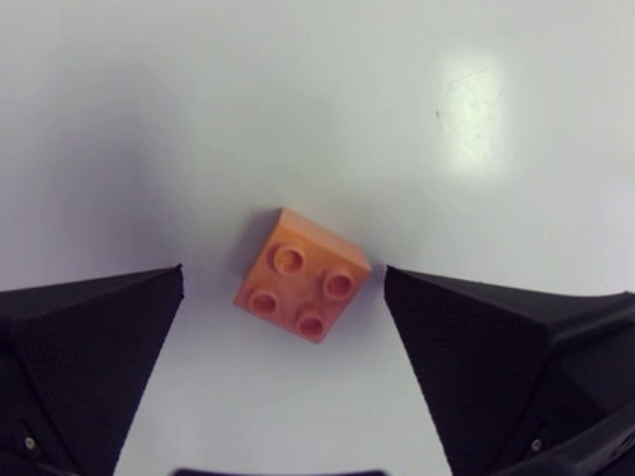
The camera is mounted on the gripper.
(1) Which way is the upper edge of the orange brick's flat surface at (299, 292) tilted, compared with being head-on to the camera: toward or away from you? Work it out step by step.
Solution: Normal (right, down, forward): [0.05, 0.26, -0.96]
Result: Toward me
